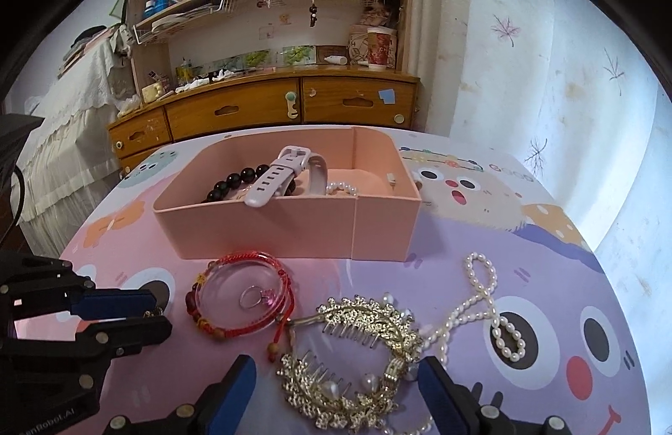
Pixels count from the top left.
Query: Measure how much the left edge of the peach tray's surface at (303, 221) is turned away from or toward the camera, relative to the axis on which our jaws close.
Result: away from the camera by 2°
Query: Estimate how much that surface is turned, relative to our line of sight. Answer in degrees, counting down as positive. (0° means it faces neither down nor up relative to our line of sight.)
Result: 39
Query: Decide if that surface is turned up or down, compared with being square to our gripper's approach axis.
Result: down
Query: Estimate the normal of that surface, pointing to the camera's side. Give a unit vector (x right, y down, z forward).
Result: (-0.03, 0.61, -0.79)
